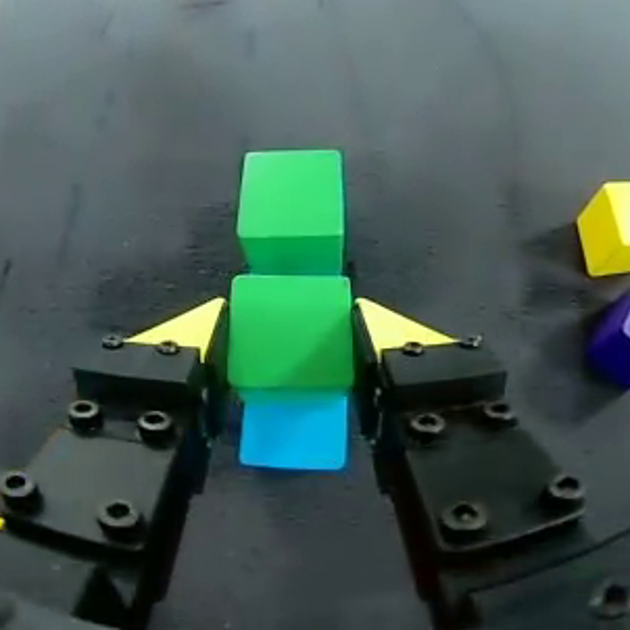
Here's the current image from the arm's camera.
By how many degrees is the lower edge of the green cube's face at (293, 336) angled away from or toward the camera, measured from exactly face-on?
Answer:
13° toward the camera
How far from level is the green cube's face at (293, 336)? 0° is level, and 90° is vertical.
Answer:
3°
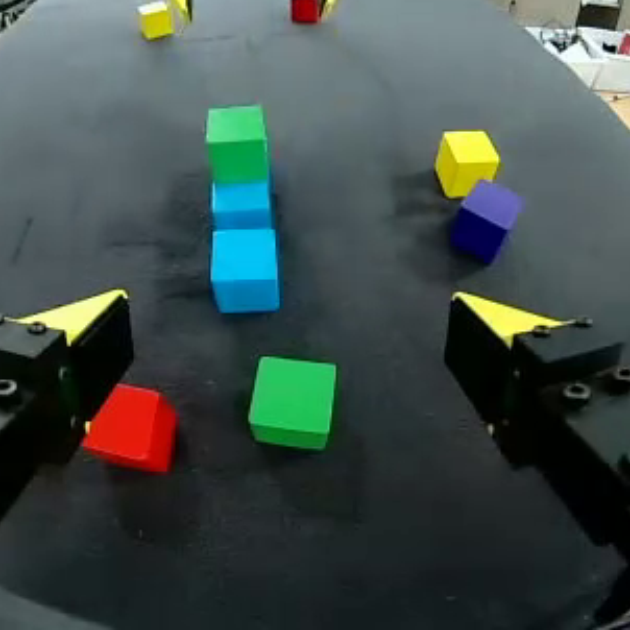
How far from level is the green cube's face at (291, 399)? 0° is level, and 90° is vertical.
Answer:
2°
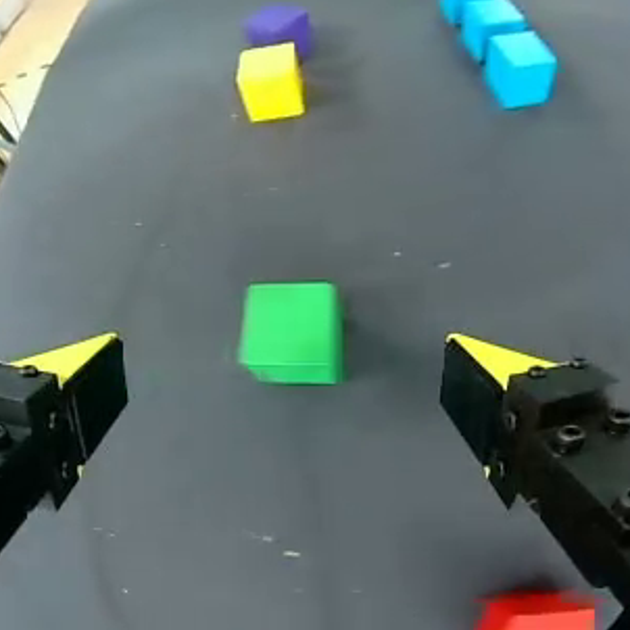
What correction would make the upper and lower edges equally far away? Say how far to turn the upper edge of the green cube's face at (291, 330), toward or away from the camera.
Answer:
turn it 18° toward the camera
